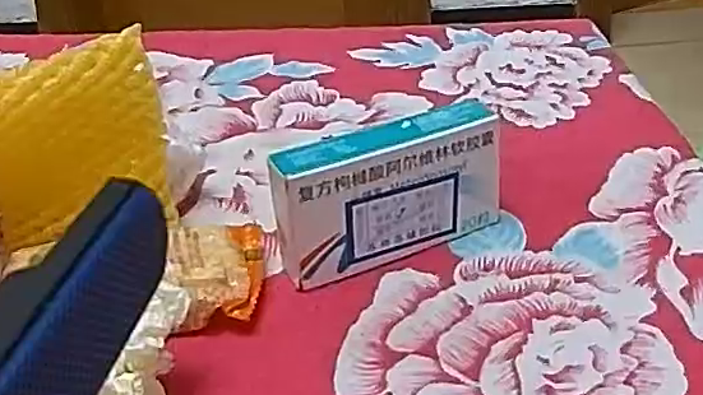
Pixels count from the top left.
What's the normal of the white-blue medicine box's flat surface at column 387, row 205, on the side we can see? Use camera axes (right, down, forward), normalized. [0.44, 0.41, -0.80]
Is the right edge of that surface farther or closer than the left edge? farther
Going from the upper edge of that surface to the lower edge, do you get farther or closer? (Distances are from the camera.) farther
